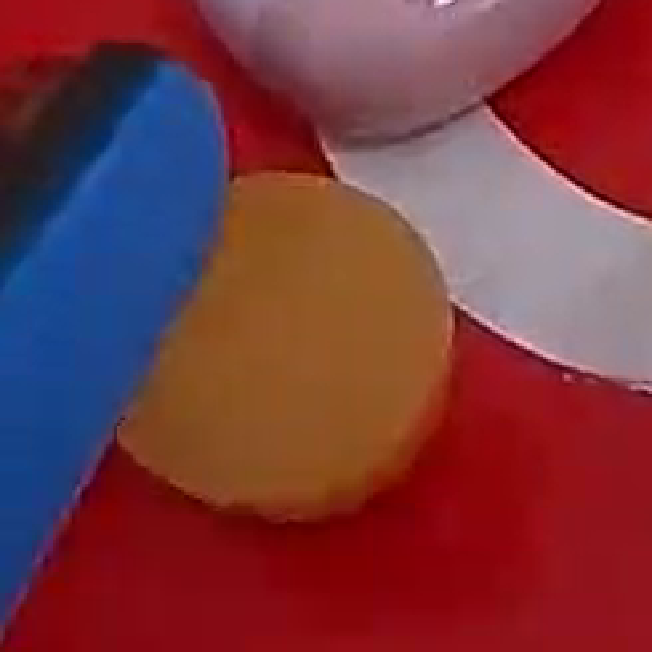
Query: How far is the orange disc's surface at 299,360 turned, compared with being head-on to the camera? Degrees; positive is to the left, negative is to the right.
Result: 17
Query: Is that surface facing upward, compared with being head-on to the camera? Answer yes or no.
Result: yes
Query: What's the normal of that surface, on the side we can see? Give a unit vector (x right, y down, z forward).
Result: (-0.25, -0.44, -0.86)
